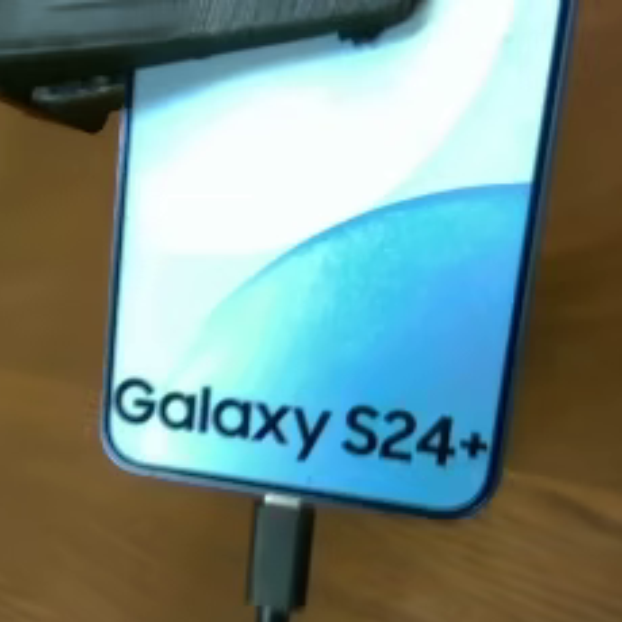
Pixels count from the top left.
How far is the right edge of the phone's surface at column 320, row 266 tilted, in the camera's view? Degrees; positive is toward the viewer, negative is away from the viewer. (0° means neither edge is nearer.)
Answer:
11
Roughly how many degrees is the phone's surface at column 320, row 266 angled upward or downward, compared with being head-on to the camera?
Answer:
up by 5 degrees
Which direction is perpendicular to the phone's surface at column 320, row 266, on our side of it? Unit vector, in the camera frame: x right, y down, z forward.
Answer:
[-0.20, -0.04, -0.98]
